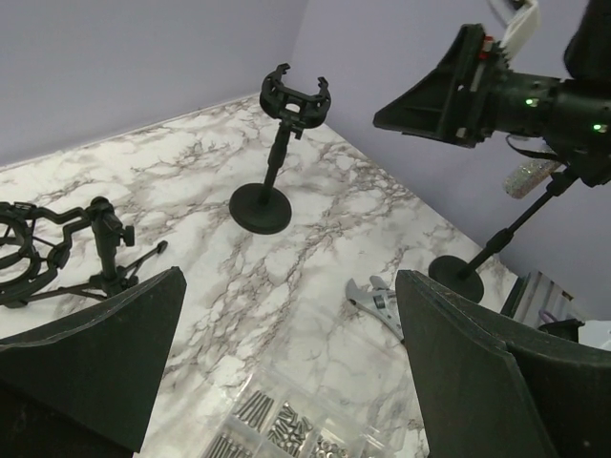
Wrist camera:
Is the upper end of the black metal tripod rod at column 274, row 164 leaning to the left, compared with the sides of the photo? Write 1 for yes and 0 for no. 0
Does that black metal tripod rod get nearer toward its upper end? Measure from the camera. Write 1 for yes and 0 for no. 1
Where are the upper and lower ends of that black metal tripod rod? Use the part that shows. column 287, row 122 and column 262, row 205
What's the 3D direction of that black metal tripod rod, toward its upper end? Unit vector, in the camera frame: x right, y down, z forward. (0.28, -0.60, -0.74)
